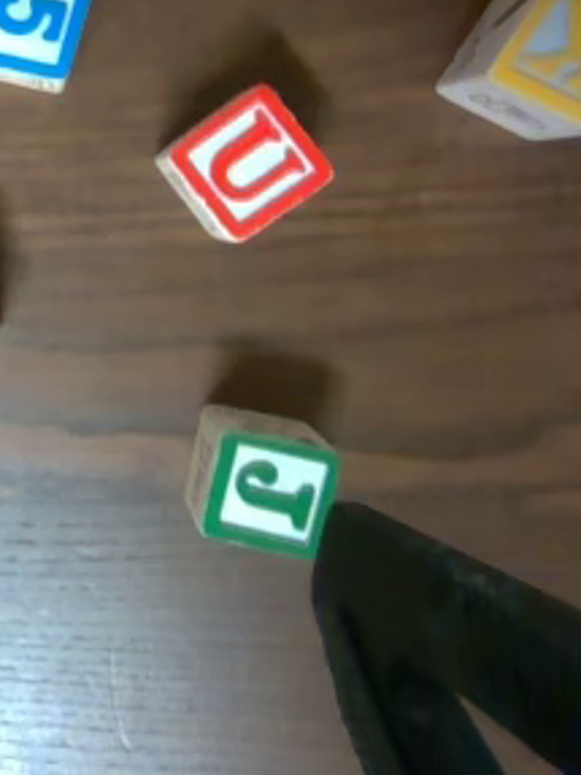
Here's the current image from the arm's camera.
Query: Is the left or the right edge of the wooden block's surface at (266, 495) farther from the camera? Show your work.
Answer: Normal (right, down, forward): (0.24, 0.20, -0.95)
Result: right
